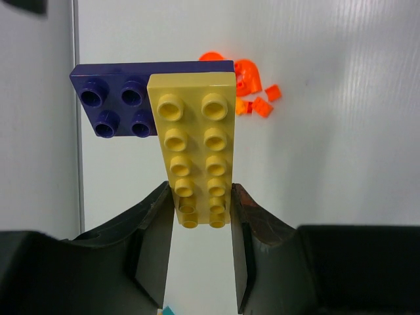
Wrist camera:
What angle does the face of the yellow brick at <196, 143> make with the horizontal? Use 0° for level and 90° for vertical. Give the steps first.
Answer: Normal (right, down, forward): (0.00, 0.68, -0.73)
Up: (-0.51, 0.12, -0.85)
Result: 45 degrees
